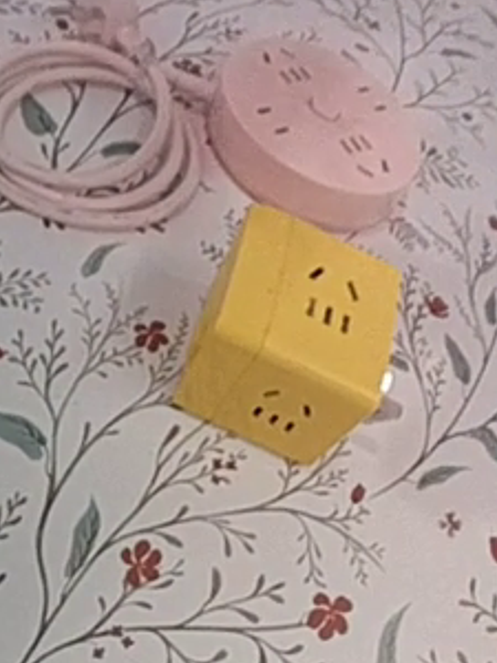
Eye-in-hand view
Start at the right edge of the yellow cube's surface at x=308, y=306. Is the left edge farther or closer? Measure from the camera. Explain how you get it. Normal (right, down, forward): (0.34, -0.49, -0.81)
Result: closer
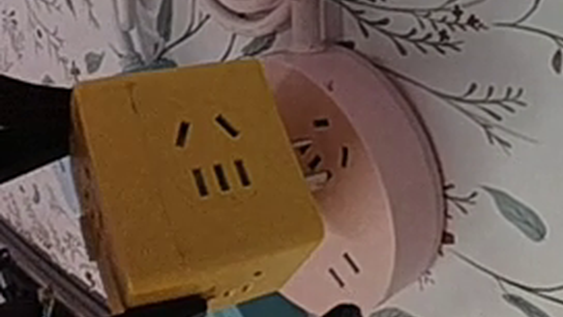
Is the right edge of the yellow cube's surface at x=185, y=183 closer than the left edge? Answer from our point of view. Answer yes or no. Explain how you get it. Normal (right, down, forward): (0.28, -0.40, -0.87)
Result: no
